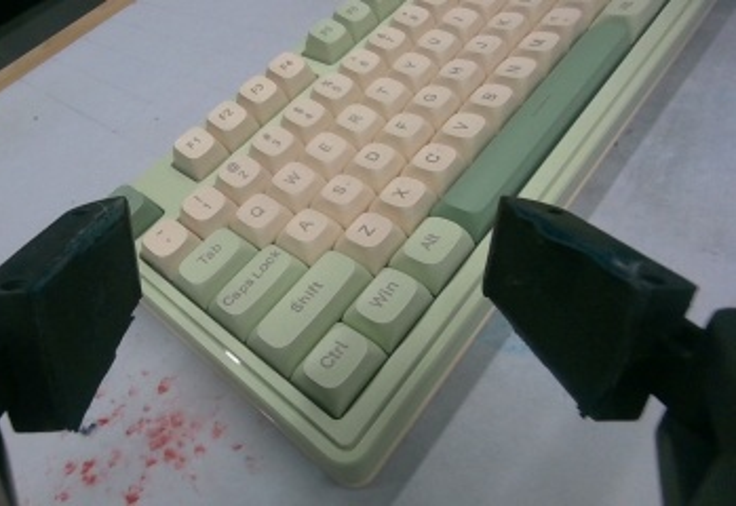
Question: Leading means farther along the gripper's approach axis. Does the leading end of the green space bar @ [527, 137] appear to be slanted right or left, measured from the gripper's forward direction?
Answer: right

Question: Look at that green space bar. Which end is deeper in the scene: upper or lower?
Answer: upper

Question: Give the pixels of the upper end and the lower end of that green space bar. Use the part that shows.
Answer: [625, 23] and [450, 228]

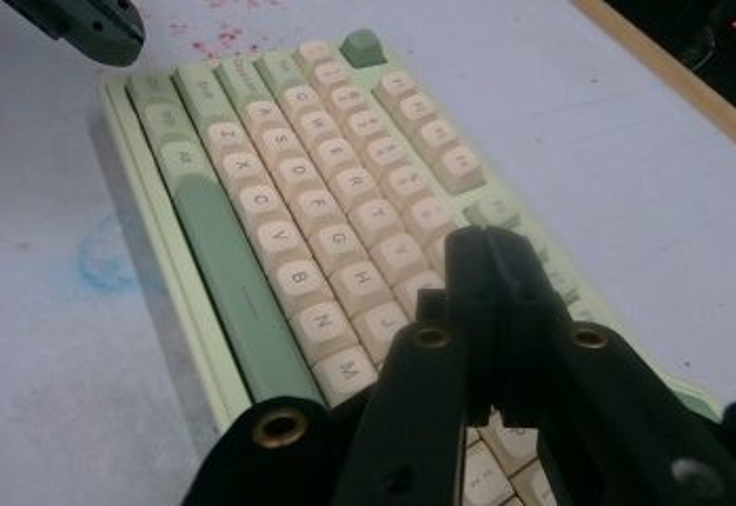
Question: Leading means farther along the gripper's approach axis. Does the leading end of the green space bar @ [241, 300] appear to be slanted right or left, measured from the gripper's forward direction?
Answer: left

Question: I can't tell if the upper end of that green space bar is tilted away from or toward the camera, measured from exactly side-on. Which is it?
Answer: away

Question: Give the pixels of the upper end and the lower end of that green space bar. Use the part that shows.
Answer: [189, 177] and [292, 418]

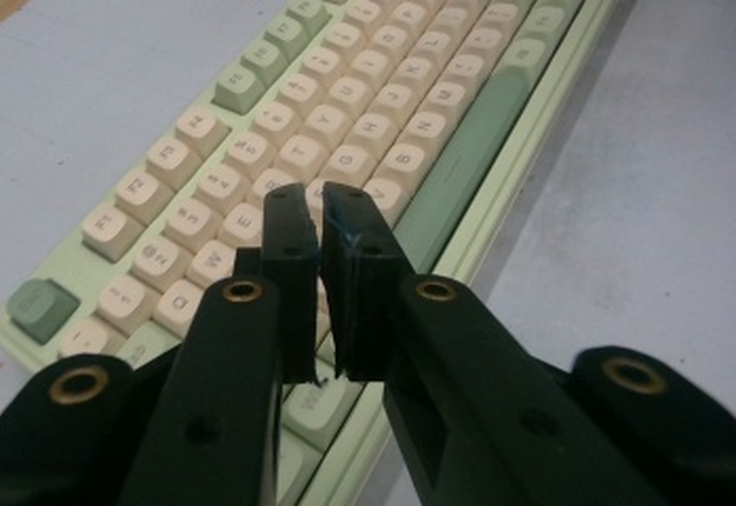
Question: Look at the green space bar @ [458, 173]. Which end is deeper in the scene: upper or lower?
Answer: upper

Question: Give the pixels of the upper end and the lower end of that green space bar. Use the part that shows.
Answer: [518, 71] and [404, 263]

